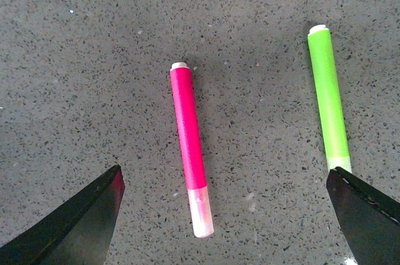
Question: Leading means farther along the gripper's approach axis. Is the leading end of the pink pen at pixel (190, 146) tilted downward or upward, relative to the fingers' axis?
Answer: up

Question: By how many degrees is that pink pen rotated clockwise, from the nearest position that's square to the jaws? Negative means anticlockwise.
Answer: -12

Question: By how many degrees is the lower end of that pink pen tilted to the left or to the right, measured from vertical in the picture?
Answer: right by 9°

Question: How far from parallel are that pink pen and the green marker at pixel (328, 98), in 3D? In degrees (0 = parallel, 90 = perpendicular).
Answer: 2°

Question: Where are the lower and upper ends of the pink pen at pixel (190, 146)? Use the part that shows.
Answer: (204, 237) and (178, 62)

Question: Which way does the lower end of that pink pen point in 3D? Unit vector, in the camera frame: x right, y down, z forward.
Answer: [0.15, 0.99, -0.02]

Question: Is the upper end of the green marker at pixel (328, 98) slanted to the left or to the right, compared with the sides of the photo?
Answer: left

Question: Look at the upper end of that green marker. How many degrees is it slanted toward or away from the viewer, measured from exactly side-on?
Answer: away by 4°

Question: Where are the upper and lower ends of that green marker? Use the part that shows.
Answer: (316, 25) and (340, 172)

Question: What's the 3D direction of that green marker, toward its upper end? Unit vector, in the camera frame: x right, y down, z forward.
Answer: [-0.13, -0.99, 0.00]

